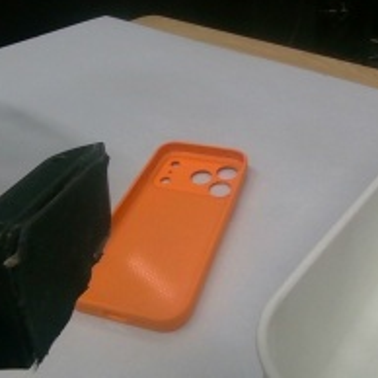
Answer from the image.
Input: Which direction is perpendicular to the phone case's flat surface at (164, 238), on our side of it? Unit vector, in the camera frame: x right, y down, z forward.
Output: x=-0.09, y=-0.75, z=-0.65
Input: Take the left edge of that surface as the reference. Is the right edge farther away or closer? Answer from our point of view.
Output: Closer
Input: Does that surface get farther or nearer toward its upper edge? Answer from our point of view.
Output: Farther
